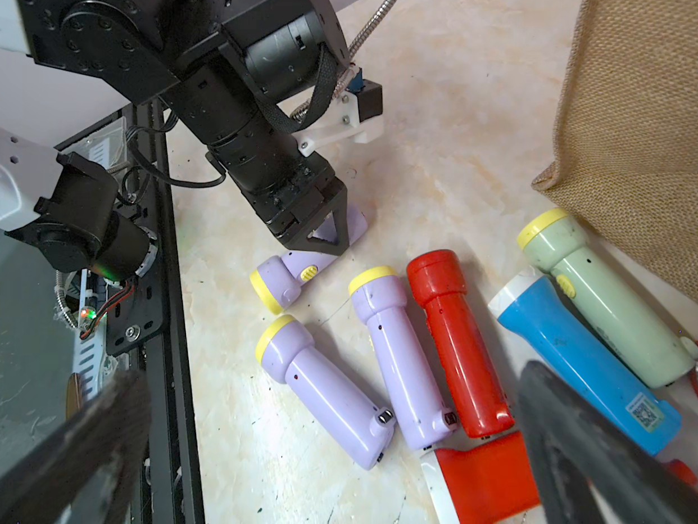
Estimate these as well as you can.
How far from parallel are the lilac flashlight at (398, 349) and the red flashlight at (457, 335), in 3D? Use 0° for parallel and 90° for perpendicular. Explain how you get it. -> Ends: upper (370, 269); lower (432, 444)
Axis, lower to upper (right, down, forward): [-0.30, -0.87, 0.39]
Other ends: upper (429, 252); lower (490, 435)
Other axis, lower to upper: [-0.21, -0.91, 0.37]
Result: 6°
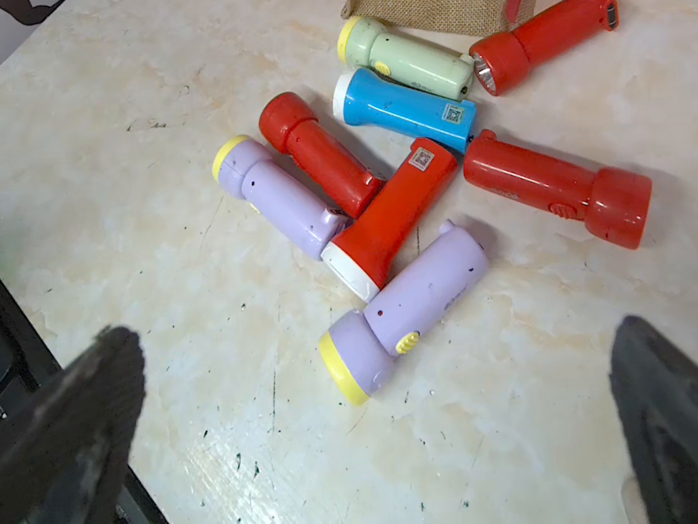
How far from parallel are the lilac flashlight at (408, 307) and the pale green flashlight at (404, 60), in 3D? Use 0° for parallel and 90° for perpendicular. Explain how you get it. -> Ends: right (476, 242); left (333, 379)
Axis, left to right (right, down, forward): [0.79, -0.62, 0.00]
Other ends: right (468, 88); left (341, 31)
Other axis, left to right: [0.83, 0.49, -0.28]
Result: 69°
